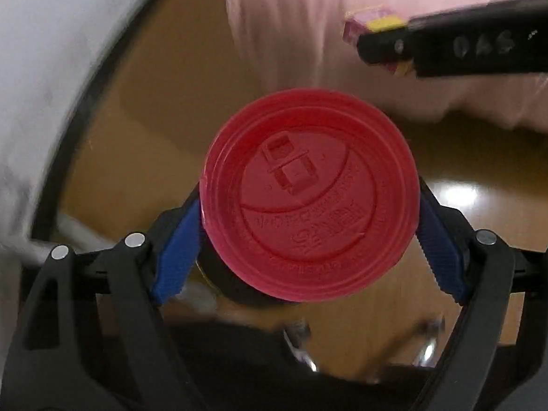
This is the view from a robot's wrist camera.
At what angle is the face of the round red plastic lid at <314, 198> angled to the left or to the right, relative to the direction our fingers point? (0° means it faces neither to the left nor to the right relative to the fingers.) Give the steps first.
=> Normal (right, down, forward): x=-0.12, y=0.06, z=-0.99
Fingers: x=0.09, y=-0.56, z=0.82
Result: left by 1°
